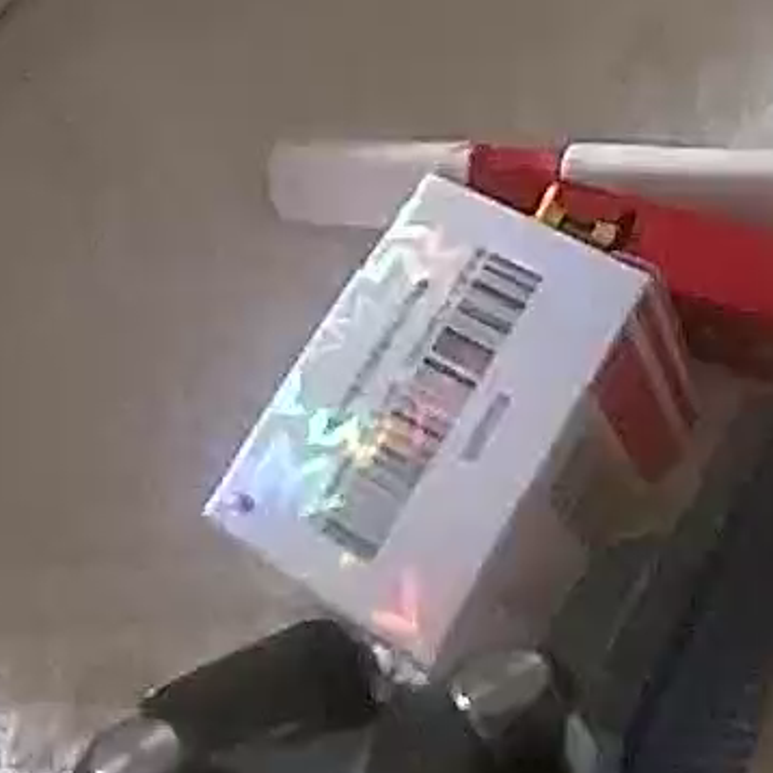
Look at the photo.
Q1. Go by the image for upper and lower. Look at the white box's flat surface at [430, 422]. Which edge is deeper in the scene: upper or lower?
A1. the upper edge

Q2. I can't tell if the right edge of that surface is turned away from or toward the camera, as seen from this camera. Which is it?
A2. toward

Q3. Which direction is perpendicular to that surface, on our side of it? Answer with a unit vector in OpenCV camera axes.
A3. (-0.34, -0.40, -0.85)

